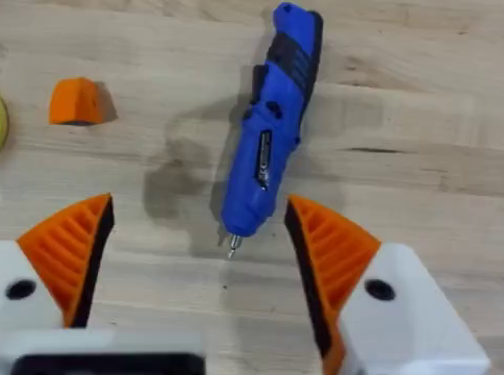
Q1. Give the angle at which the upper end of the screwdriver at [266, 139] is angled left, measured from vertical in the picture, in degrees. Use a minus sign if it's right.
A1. -17

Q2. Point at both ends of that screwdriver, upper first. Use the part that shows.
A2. [307, 7] and [230, 258]

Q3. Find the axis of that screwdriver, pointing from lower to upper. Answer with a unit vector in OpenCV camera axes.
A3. x=0.29, y=-0.96, z=-0.05

